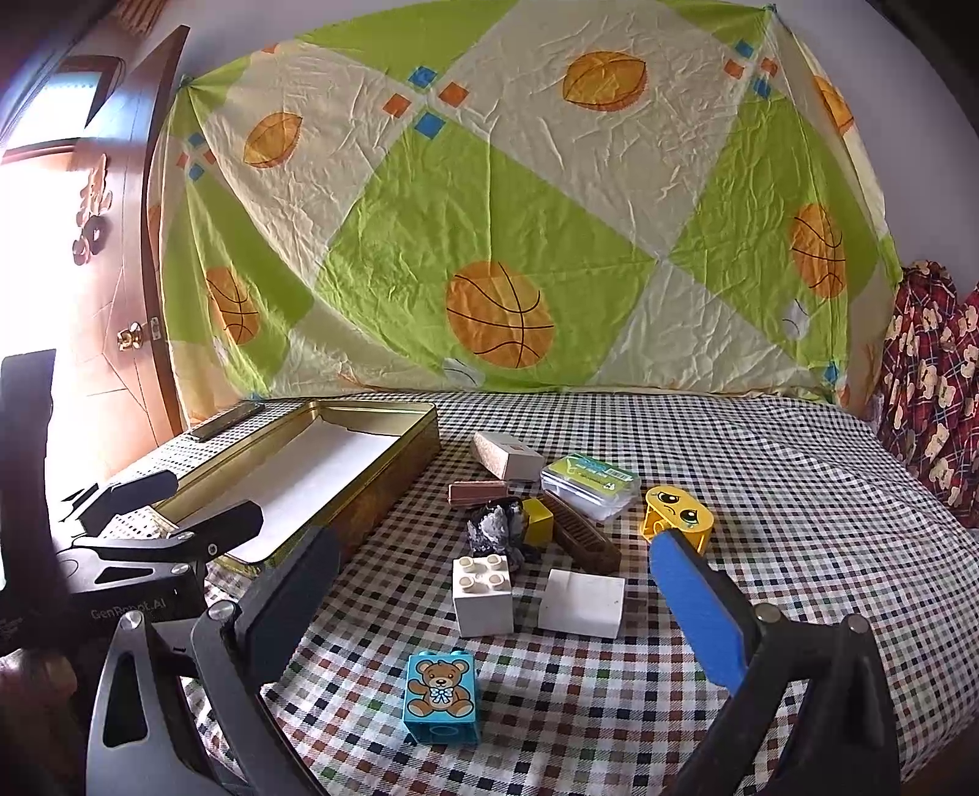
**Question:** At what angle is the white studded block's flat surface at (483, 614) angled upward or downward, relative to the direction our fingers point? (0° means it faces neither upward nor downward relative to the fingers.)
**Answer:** 6 degrees down

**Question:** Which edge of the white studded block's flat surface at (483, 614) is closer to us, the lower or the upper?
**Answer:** Upper

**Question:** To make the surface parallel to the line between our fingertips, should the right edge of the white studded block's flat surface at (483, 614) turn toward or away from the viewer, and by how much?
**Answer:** Turn it 4 degrees toward the viewer

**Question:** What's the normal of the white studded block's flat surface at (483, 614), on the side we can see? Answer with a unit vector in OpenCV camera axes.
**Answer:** x=0.06, y=0.29, z=-0.95

